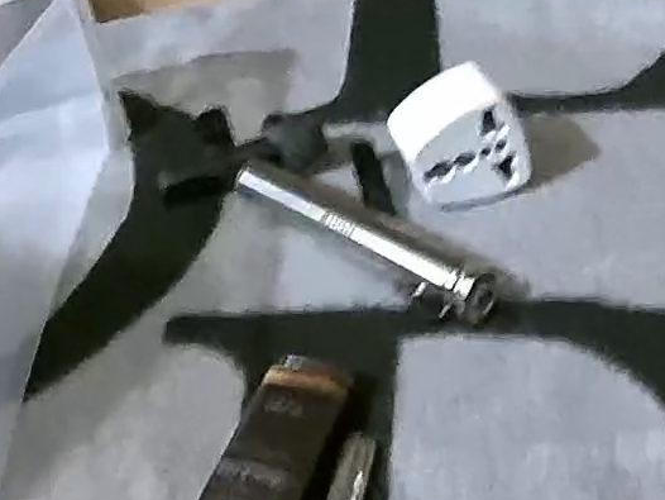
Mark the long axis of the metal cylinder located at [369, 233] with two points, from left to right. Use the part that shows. [241, 166] and [495, 303]
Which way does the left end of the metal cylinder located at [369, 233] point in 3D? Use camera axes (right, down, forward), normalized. x=-0.64, y=-0.38, z=0.67
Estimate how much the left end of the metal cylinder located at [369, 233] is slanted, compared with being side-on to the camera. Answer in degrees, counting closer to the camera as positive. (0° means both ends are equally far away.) -42
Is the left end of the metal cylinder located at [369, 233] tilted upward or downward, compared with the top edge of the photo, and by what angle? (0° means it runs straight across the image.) up by 28 degrees
